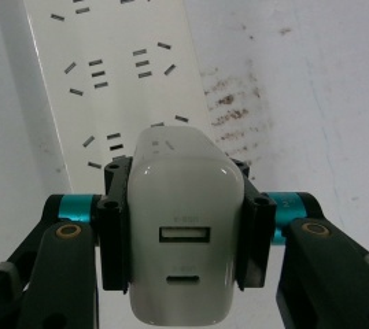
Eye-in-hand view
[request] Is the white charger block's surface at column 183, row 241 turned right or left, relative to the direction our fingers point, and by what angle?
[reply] 0 degrees.
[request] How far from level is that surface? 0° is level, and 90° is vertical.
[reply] 11 degrees.
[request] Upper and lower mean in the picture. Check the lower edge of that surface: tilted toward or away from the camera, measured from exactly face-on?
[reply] Away.
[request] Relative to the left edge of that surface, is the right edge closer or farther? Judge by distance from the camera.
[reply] Farther.
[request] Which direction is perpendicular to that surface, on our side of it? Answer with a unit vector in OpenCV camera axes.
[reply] [0.15, 0.24, -0.96]
